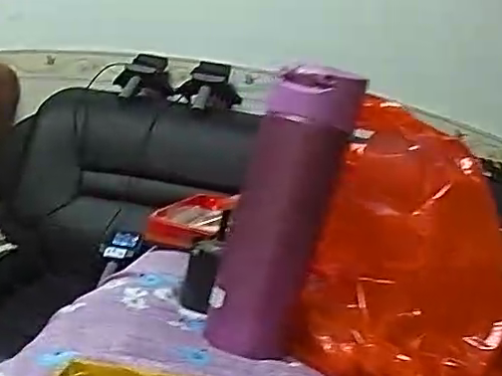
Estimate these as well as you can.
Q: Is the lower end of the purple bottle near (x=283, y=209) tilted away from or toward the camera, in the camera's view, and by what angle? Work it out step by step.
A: Ends: lower (x=241, y=355); upper (x=326, y=67)
Axis, upper to lower (right, down, forward): (-0.25, 0.97, 0.04)
Result: Away from the camera by 3°
